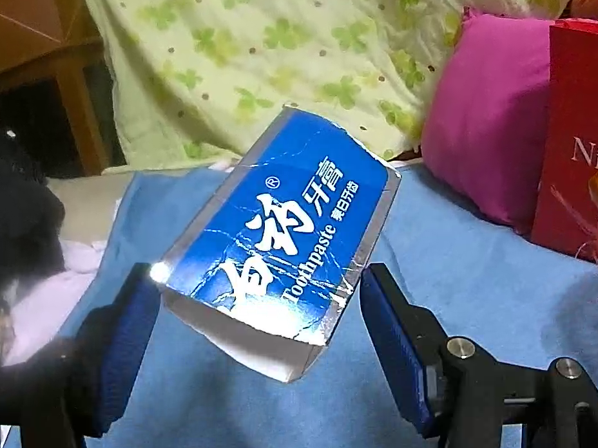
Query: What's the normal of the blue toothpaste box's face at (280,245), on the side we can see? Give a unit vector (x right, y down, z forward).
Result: [0.24, -0.48, -0.84]
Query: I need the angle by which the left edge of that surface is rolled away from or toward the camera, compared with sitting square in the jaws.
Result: 8° toward.
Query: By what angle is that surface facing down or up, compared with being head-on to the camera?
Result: 26° up.
